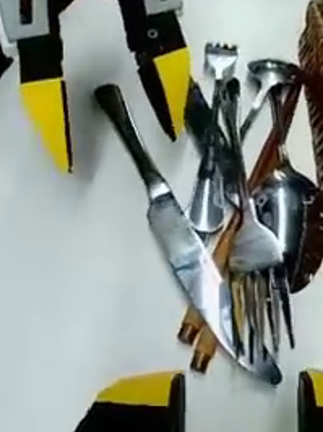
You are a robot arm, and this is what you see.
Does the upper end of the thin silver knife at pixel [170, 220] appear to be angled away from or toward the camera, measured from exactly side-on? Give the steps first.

Ends: upper [107, 84]; lower [240, 354]
Axis, lower to upper (right, down, forward): x=-0.38, y=-0.78, z=0.50
Result: Away

